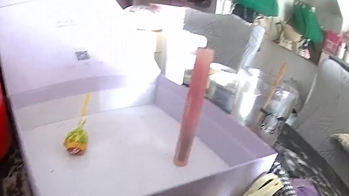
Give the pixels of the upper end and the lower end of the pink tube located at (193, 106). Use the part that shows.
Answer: (205, 47) and (179, 166)
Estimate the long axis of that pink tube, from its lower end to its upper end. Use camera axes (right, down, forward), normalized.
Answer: x=0.18, y=-0.92, z=-0.35
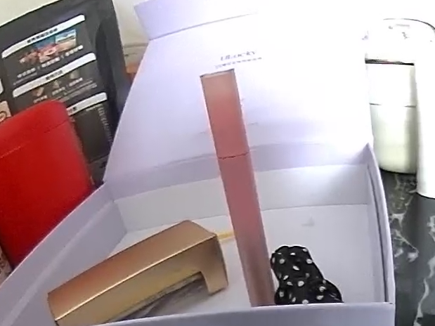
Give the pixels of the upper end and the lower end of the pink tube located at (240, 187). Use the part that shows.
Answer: (217, 71) and (263, 306)
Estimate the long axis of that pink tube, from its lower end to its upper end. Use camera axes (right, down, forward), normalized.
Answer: x=-0.21, y=-0.94, z=-0.25
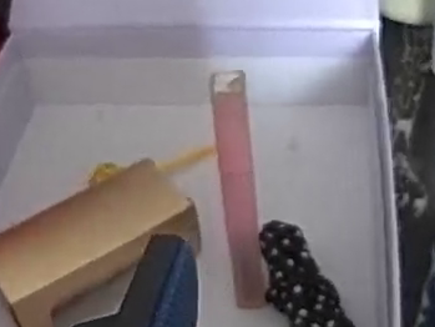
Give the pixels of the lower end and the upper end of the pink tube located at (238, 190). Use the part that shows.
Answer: (252, 308) and (226, 72)
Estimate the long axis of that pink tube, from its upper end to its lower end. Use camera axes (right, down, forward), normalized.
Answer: x=0.09, y=0.72, z=0.69
